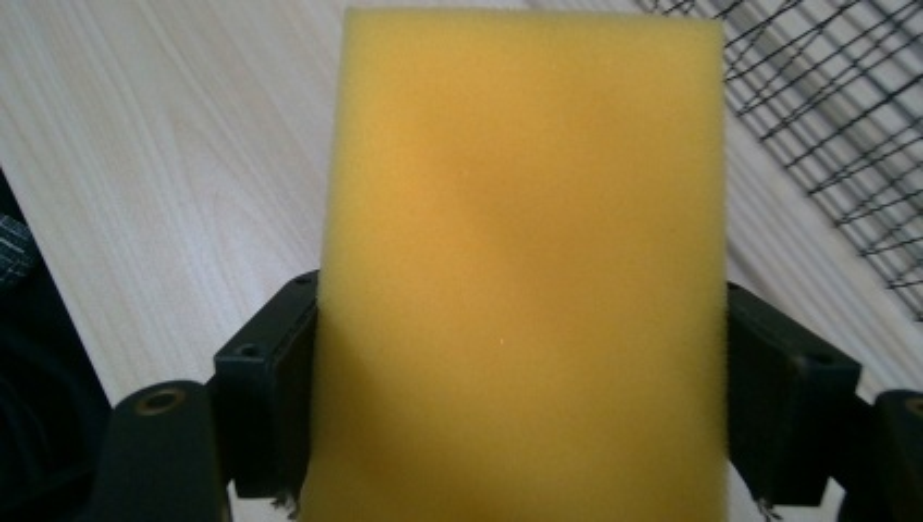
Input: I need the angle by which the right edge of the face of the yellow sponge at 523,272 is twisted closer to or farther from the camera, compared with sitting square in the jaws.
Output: 1 deg closer.
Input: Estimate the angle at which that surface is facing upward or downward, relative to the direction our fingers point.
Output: 20 deg up.
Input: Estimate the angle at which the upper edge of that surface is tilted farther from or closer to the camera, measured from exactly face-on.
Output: 1 deg farther.
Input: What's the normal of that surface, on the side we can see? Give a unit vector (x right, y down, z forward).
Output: x=-0.01, y=-0.04, z=-1.00
